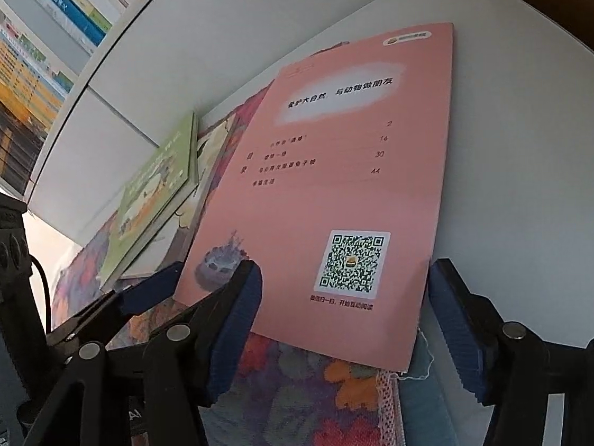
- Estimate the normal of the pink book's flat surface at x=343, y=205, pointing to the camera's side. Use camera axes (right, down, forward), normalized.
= [-0.56, -0.47, -0.69]
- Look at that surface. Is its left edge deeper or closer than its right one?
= Deeper.
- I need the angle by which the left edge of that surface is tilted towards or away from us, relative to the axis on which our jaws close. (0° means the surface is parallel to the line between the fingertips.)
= 28 deg away from us.
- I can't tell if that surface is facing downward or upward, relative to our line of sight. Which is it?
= Upward.
